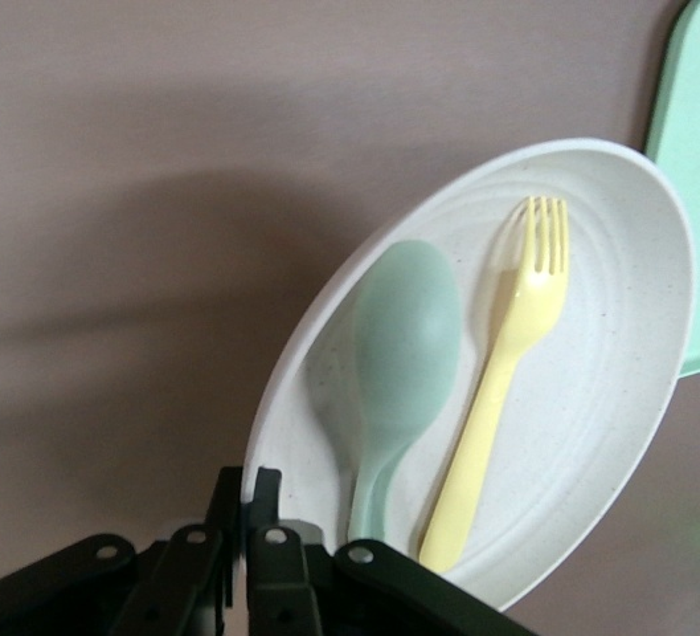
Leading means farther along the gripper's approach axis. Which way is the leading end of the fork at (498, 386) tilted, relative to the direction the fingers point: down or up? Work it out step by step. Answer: Ends: lower (428, 567); upper (568, 200)
Axis, upper to lower (right, down, forward): x=-0.24, y=0.93, z=0.29
Fingers: x=-0.13, y=-0.08, z=0.99
Result: down
